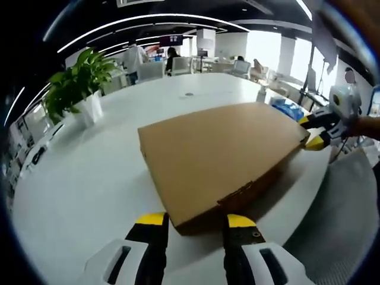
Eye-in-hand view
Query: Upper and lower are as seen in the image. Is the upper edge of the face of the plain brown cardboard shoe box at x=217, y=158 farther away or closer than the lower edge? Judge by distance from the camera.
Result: Farther away.
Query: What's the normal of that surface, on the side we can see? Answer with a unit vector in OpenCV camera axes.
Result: (-0.03, -0.75, -0.66)
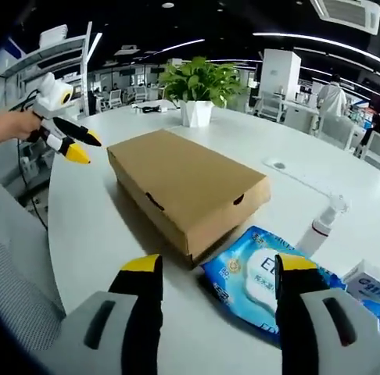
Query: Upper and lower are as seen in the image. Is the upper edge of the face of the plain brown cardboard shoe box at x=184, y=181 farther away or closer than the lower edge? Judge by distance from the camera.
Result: Farther away.
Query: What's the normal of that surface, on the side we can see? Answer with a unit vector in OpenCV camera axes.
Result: (-0.05, -0.78, -0.62)
